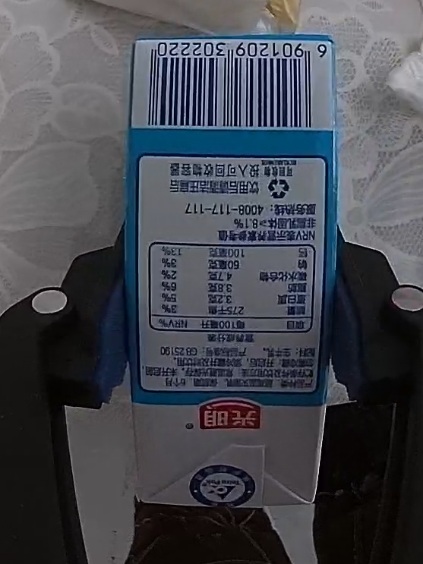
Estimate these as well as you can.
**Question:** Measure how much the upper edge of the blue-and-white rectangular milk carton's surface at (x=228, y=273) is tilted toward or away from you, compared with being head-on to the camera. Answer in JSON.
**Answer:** {"direction": "toward", "degrees": 13}

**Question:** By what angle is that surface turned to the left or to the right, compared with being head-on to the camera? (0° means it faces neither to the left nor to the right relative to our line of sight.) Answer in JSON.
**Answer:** {"direction": "left", "degrees": 1}

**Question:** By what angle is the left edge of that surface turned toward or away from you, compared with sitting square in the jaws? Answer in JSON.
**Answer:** {"direction": "away", "degrees": 2}

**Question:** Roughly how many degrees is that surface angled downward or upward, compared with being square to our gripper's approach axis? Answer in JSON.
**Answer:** {"direction": "up", "degrees": 23}

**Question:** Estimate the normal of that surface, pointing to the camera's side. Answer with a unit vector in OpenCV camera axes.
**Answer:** x=-0.05, y=0.24, z=-0.97

